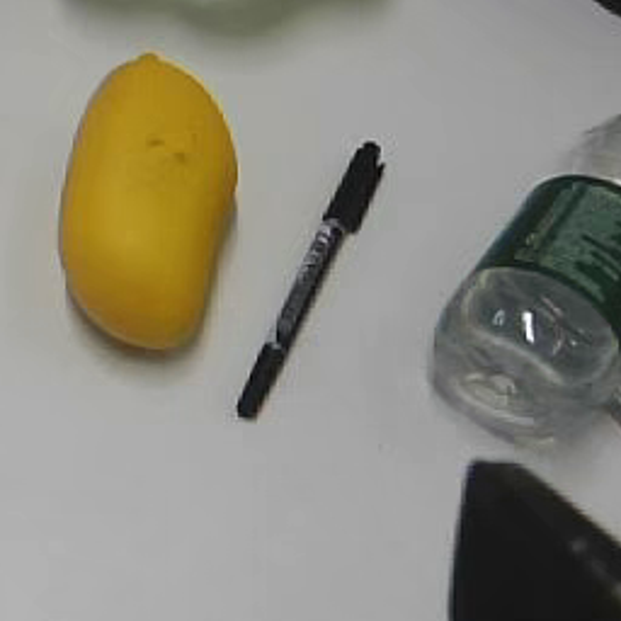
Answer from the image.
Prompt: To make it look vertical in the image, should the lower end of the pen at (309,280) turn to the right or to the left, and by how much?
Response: Turn it 27 deg right.

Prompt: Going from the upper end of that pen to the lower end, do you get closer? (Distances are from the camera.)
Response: Yep.

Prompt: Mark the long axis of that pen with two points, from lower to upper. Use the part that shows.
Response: (241,415) and (378,144)

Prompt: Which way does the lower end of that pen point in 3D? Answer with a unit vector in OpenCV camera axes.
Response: x=-0.36, y=0.73, z=-0.57

